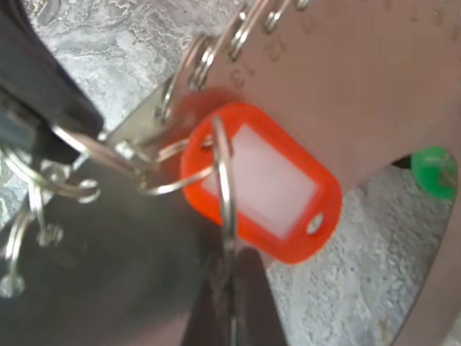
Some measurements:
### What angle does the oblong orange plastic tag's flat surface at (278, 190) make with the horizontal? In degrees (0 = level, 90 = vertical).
46°.

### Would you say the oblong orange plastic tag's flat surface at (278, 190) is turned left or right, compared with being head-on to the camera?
Right.

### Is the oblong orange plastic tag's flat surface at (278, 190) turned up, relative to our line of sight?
No.

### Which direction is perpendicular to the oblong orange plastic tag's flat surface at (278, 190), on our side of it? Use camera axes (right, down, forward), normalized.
[0.34, 0.42, -0.84]

